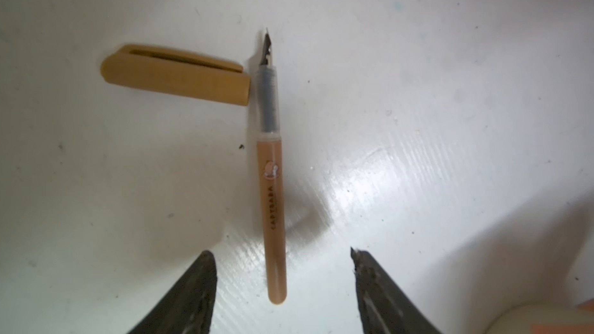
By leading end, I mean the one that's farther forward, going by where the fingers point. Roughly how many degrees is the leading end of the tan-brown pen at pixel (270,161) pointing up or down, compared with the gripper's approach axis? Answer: 71 deg up
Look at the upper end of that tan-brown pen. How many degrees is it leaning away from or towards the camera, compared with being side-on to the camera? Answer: 17 deg towards
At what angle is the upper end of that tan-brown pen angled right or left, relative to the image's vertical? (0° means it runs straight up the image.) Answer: 3 deg left
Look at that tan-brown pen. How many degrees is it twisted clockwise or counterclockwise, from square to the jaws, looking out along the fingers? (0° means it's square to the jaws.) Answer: 3 deg counterclockwise
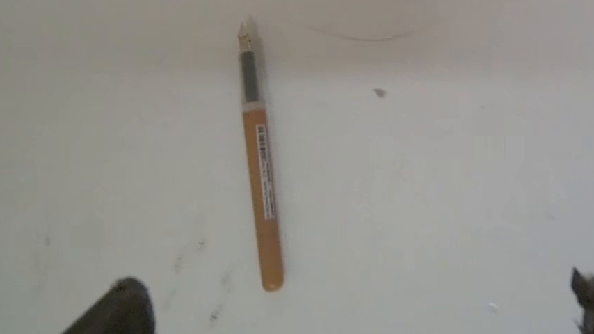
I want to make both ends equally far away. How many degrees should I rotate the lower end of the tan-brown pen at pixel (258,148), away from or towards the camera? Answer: turn it 8 deg away from the camera
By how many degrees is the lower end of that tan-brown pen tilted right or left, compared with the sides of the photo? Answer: 6 deg right
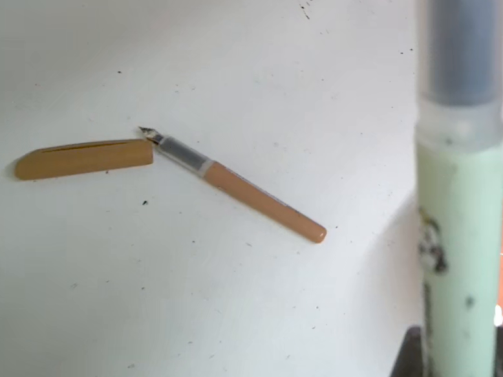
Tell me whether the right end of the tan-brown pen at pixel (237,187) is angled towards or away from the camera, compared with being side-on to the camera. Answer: towards
